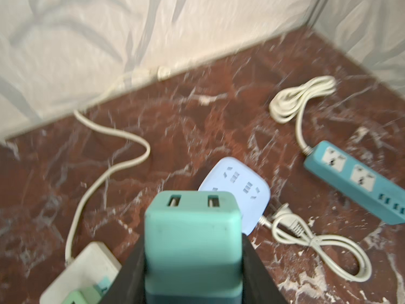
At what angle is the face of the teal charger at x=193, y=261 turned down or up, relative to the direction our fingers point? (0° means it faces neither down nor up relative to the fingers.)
23° up
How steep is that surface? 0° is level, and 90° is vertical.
33°
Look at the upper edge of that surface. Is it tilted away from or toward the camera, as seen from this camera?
Toward
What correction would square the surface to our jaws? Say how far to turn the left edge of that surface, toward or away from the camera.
Turn it 3° toward the camera
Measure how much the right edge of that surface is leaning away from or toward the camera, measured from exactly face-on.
4° toward
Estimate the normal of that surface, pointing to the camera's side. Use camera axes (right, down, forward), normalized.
x=-0.01, y=0.12, z=-0.99
